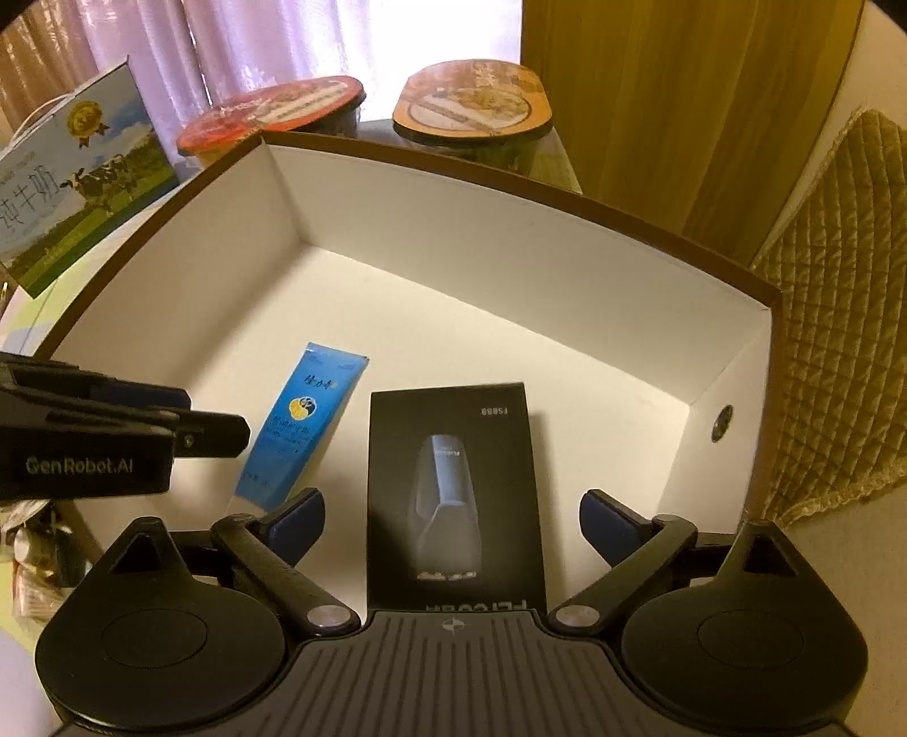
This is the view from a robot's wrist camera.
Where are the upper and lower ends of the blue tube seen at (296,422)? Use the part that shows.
(344,342) and (251,504)
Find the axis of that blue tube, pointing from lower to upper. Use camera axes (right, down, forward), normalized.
[0.30, -0.73, 0.61]
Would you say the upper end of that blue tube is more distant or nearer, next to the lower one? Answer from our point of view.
more distant
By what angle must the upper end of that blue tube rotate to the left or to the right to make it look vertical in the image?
turn it 30° left
